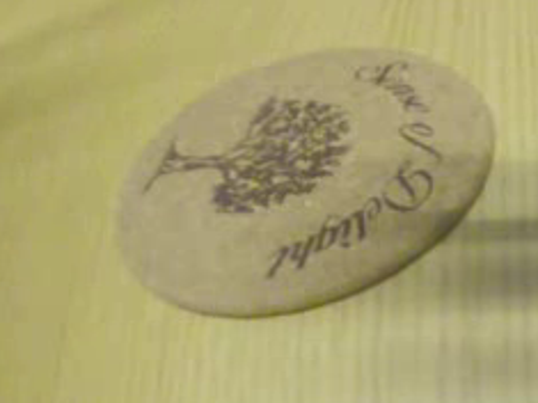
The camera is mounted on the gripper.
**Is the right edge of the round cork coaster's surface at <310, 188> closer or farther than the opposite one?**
closer

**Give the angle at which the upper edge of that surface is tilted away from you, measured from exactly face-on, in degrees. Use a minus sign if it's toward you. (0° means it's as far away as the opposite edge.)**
39

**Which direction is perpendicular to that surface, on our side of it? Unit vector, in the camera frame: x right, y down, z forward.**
x=-0.31, y=-0.59, z=-0.75

